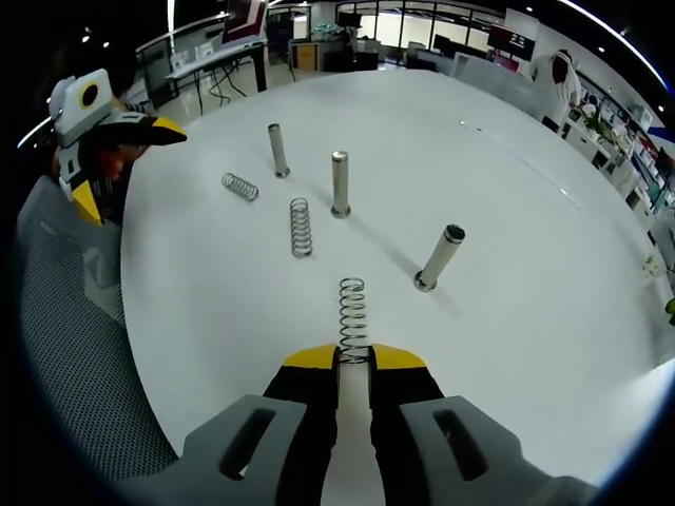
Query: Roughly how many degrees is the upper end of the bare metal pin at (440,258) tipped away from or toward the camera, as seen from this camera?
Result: 52 deg toward
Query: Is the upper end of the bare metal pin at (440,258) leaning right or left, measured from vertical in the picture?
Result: right
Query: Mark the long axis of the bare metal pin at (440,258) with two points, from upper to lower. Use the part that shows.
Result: (458,226) and (420,289)
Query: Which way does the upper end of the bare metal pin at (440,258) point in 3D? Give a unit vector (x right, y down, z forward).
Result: (-0.03, -0.56, -0.83)
